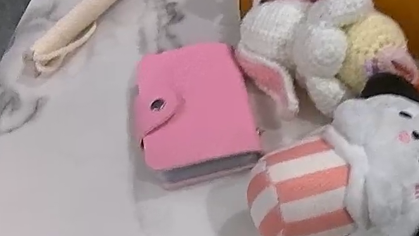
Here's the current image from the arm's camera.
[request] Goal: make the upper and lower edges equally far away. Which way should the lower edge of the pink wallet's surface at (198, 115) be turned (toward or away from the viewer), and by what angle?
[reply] turn it 41° away from the viewer
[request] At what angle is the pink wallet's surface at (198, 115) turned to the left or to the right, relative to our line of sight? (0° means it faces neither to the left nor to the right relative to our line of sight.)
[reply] 8° left
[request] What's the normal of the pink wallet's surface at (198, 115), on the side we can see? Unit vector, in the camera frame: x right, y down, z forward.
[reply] [-0.09, -0.65, -0.75]
